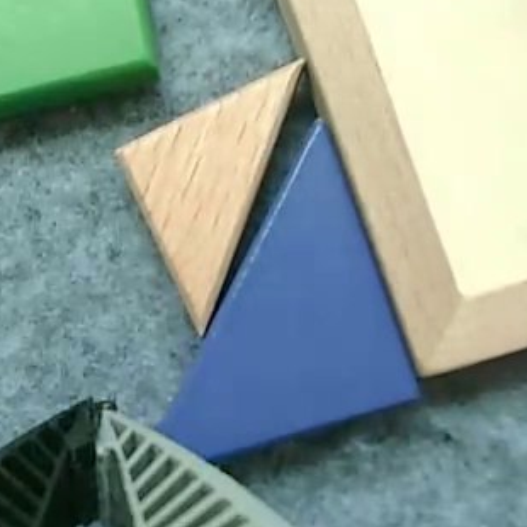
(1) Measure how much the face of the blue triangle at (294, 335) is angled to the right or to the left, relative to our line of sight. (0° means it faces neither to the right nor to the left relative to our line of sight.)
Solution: Right by 6°.
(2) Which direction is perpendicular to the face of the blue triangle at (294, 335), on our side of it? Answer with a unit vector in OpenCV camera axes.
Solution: (0.07, -0.15, -0.99)
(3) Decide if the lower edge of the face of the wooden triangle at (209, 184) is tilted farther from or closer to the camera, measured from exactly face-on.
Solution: Closer.
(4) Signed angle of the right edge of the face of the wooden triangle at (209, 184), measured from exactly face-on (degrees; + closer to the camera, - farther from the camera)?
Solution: 0
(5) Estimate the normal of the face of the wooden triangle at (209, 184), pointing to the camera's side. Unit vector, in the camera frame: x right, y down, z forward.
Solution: (0.07, -0.15, -0.99)
